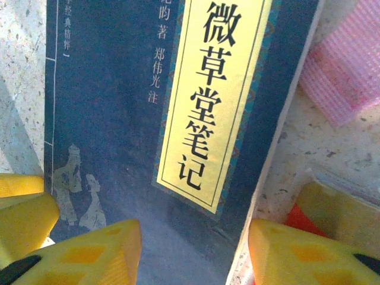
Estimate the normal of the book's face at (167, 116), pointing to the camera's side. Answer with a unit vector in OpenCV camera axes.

(-0.52, 0.20, -0.83)

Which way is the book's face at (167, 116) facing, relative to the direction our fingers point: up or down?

Up

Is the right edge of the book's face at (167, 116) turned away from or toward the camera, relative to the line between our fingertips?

Toward

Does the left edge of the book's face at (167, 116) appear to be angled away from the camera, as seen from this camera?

Yes

